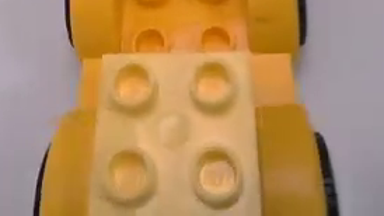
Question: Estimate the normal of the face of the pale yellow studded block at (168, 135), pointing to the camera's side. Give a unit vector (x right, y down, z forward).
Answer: x=-0.07, y=-0.27, z=-0.96

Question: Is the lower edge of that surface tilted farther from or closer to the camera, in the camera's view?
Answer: Closer.

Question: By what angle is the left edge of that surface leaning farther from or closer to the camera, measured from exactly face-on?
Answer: 6 deg farther.

